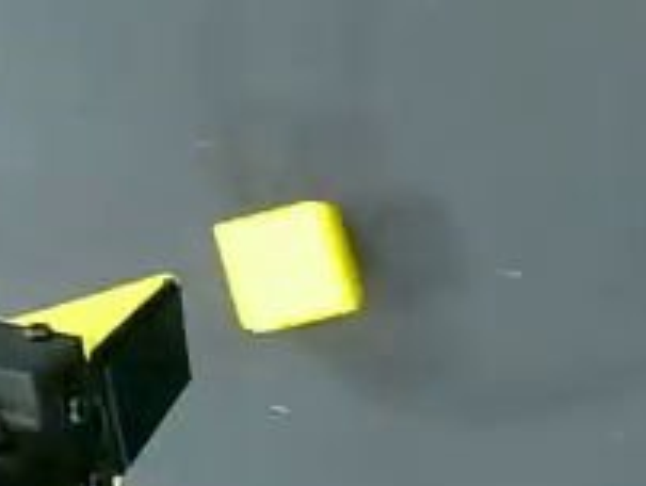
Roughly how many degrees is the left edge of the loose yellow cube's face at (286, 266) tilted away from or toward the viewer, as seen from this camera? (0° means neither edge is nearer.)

away by 11 degrees

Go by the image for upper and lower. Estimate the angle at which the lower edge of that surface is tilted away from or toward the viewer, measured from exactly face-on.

away by 4 degrees

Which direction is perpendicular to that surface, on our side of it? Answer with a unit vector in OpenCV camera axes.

(-0.14, 0.03, -0.99)

